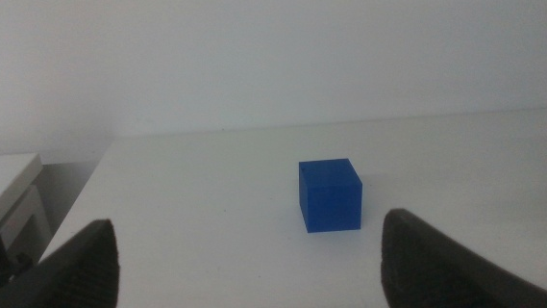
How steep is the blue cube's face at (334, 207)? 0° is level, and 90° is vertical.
90 degrees
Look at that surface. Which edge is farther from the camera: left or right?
the right edge
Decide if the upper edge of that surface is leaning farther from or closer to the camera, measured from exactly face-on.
closer to the camera
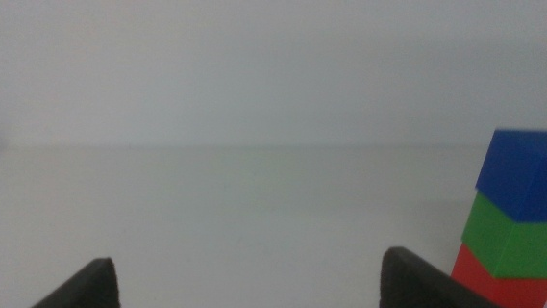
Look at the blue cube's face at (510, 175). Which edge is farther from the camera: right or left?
the left edge
